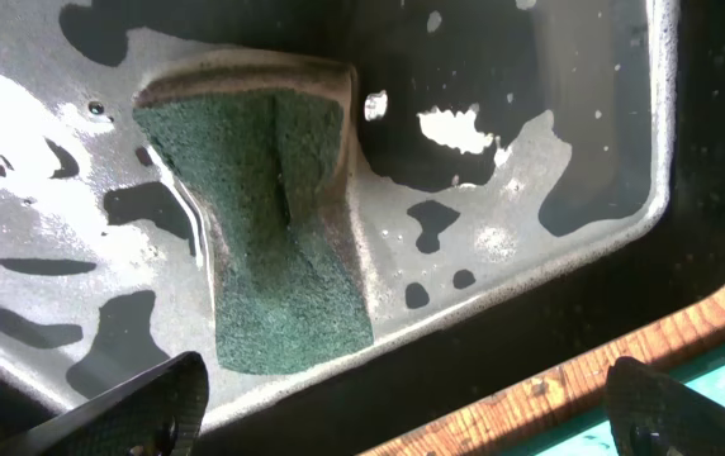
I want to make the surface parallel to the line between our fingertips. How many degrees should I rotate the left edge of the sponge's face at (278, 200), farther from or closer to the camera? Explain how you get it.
Normal (right, down, forward): x=0.28, y=0.48, z=-0.83
Line between the fingertips: x=0.99, y=0.01, z=-0.11
Result: turn it 22 degrees farther from the camera
